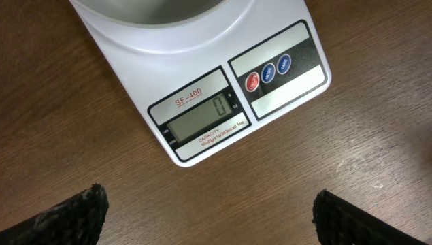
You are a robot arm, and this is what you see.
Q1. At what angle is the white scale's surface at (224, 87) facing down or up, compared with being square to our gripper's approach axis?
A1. 11 degrees up

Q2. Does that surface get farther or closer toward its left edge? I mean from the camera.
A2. closer

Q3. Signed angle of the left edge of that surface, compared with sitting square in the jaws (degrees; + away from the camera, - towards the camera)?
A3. -7

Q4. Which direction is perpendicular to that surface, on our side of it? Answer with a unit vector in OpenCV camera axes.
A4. (0.12, 0.26, -0.96)

